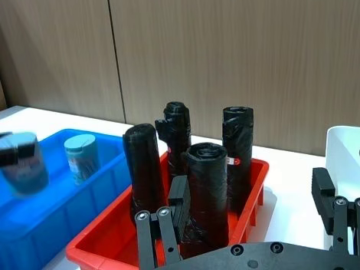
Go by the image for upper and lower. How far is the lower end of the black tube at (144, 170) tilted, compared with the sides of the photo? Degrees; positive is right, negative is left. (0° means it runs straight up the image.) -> 7
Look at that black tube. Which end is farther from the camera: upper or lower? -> the lower end
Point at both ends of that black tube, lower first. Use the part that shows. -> (149, 219) and (138, 124)
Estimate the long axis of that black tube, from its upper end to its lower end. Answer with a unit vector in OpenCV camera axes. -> x=0.08, y=0.90, z=0.42
